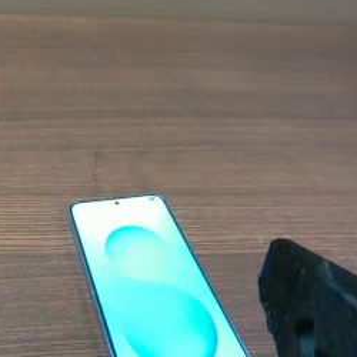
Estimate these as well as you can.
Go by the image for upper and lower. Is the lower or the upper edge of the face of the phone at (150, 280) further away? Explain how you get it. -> Normal (right, down, forward): (0.21, -0.74, -0.64)
Result: the upper edge
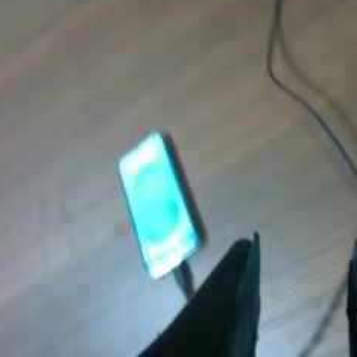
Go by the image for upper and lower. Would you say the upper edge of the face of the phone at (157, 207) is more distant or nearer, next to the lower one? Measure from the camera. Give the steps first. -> Normal (right, down, forward): (-0.63, -0.24, -0.74)
Result: more distant
